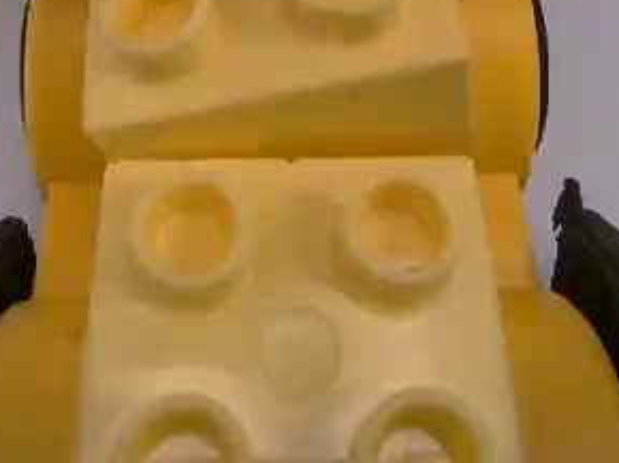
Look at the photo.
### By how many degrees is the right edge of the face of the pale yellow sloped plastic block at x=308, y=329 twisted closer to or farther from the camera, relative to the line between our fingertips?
1 degree farther

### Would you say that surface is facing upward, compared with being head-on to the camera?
Yep

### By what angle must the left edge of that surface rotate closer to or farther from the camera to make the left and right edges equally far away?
Turn it 1 degree farther from the camera

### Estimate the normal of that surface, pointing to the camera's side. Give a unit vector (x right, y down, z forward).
[0.02, -0.28, -0.96]

